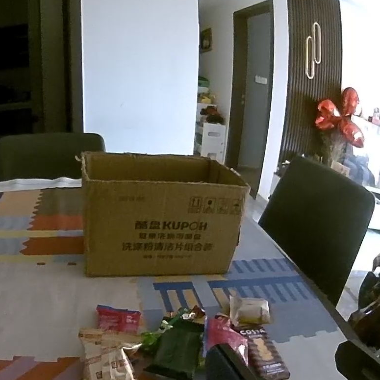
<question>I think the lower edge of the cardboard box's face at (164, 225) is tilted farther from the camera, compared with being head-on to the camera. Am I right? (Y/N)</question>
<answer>Y</answer>
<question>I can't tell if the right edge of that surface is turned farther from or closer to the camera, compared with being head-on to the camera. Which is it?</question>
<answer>farther</answer>
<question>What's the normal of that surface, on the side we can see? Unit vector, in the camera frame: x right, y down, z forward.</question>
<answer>[0.30, 0.38, -0.87]</answer>
